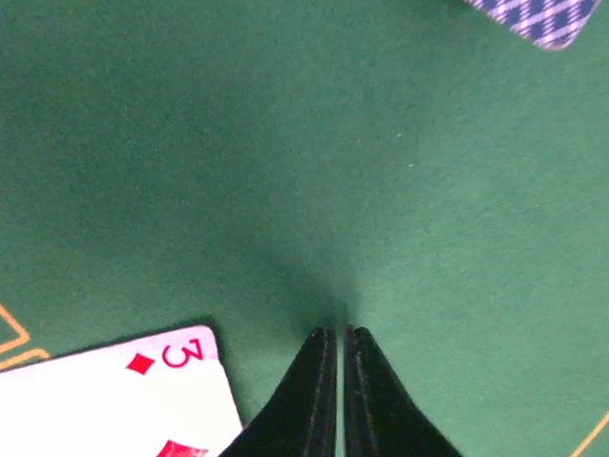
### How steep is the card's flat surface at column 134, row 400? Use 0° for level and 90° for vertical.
3°

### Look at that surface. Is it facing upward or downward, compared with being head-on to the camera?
Down

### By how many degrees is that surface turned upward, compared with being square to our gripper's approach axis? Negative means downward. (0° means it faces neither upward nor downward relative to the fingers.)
3

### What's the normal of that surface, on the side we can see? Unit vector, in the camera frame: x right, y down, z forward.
[0.14, 0.42, -0.90]

